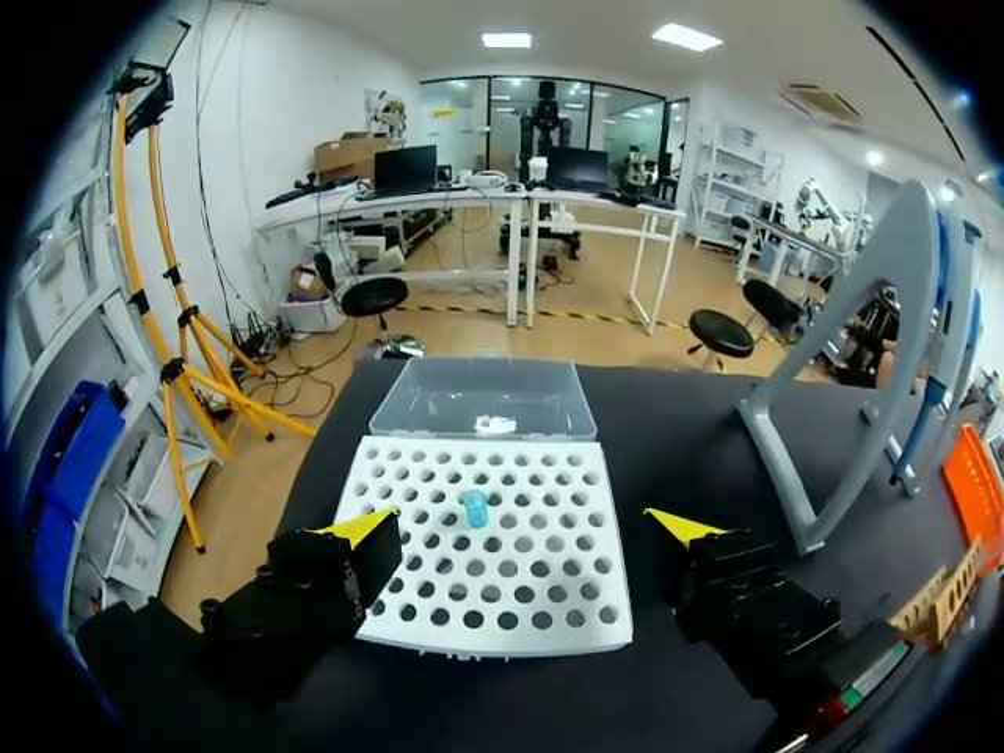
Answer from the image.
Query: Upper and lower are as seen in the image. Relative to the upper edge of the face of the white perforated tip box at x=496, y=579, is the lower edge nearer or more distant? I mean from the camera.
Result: nearer
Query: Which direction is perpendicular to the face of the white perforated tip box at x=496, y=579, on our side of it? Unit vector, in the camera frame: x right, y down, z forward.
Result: x=0.03, y=-0.76, z=-0.65
